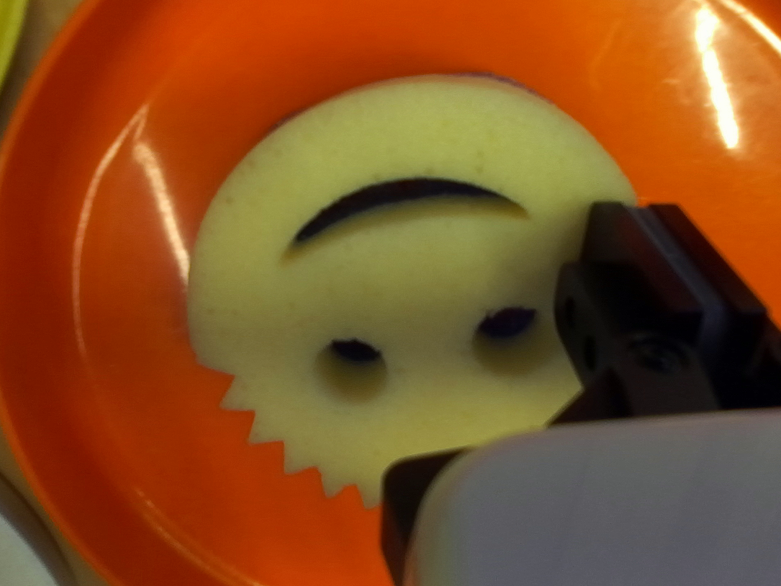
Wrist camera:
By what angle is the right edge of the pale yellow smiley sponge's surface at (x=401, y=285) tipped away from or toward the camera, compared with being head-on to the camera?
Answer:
3° away
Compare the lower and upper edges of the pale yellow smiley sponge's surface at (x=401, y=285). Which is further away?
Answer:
lower
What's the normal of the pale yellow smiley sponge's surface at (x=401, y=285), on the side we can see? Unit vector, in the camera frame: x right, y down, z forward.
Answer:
(0.03, 0.47, -0.88)
